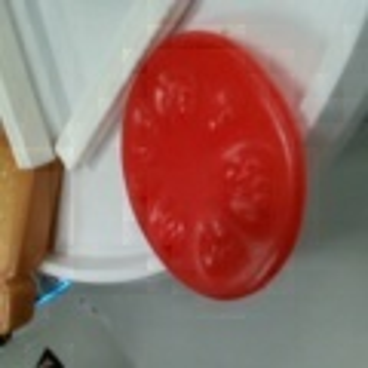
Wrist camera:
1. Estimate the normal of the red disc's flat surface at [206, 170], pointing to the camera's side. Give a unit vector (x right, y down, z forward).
[-0.74, 0.12, -0.67]
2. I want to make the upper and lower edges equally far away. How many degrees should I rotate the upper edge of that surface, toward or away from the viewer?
turn it 8° away from the viewer
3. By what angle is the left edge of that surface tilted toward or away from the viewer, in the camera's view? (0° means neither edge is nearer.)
45° away from the viewer
